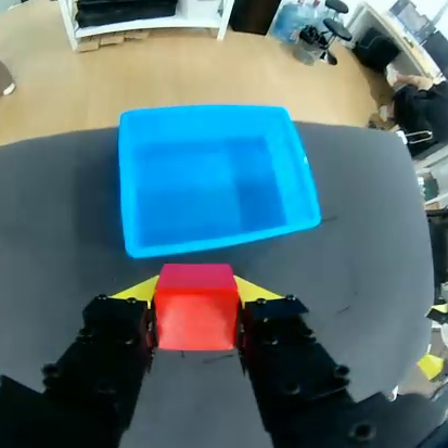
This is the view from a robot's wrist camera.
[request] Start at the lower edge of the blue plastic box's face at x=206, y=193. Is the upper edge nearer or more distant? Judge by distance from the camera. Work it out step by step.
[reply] Normal (right, down, forward): x=0.27, y=-0.14, z=-0.95
Result: more distant
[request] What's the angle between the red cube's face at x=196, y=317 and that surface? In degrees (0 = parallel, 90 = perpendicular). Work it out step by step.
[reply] Normal (right, down, forward): x=0.13, y=0.13, z=-0.98
Other normal: x=0.27, y=-0.14, z=-0.95
Result: 17 degrees
